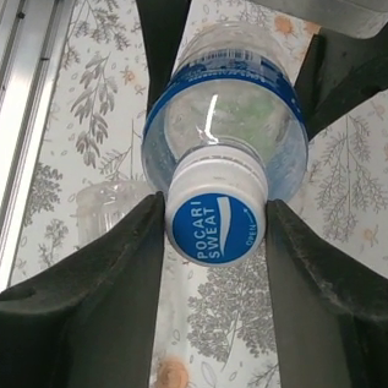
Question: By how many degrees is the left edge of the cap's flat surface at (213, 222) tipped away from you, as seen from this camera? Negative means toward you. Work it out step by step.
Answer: Normal (right, down, forward): x=-0.10, y=0.41, z=-0.91
Result: 4

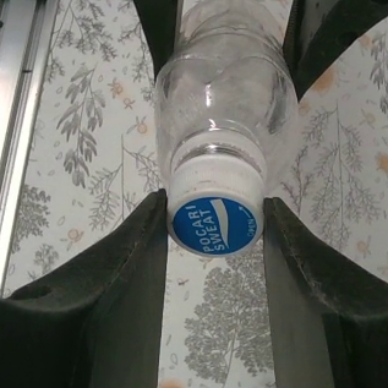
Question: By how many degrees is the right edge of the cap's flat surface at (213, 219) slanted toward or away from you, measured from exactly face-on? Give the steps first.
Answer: Normal (right, down, forward): x=-0.07, y=0.54, z=-0.84
Result: toward by 3 degrees

